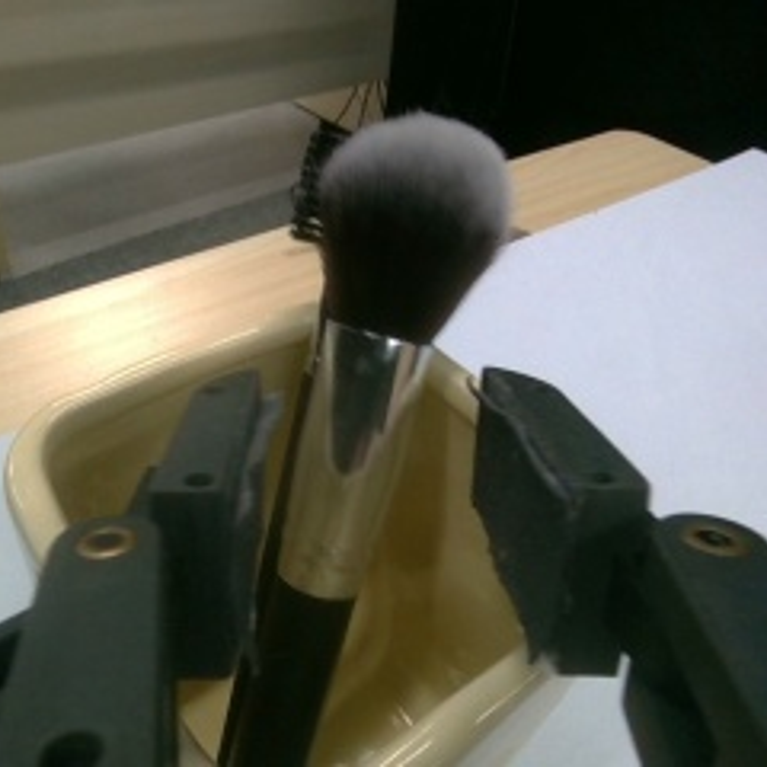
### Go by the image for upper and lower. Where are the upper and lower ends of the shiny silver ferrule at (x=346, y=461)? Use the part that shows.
(x=376, y=332) and (x=315, y=595)

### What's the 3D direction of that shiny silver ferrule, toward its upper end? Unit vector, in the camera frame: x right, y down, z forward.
[0.22, -0.96, -0.19]

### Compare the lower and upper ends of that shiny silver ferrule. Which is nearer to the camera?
Upper.

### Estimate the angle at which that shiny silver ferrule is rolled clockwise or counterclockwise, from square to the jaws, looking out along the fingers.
12° clockwise.

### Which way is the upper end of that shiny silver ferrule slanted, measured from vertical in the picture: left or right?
Right.

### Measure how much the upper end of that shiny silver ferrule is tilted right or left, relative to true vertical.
3° right.

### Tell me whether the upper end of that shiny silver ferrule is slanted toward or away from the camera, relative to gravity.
Away.

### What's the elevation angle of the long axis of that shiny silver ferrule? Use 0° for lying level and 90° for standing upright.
59°.

